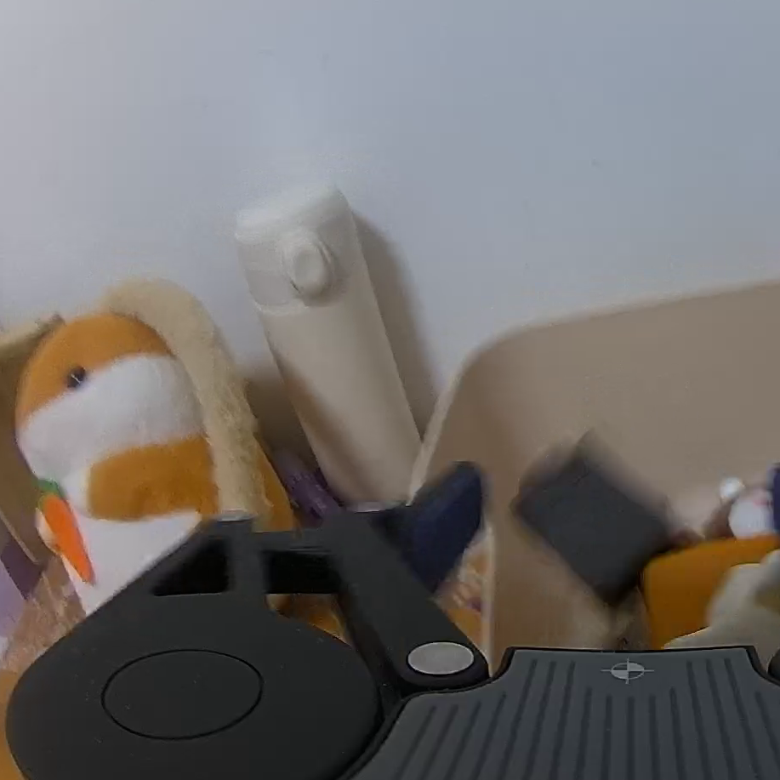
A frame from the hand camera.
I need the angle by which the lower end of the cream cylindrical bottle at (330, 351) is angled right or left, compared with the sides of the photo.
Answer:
20 degrees right
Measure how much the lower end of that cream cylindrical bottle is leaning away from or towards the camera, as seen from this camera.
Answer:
26 degrees away
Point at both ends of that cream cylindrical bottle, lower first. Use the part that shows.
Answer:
(393, 501) and (280, 196)
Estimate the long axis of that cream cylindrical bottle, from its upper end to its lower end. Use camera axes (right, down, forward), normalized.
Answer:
[0.30, 0.82, 0.49]
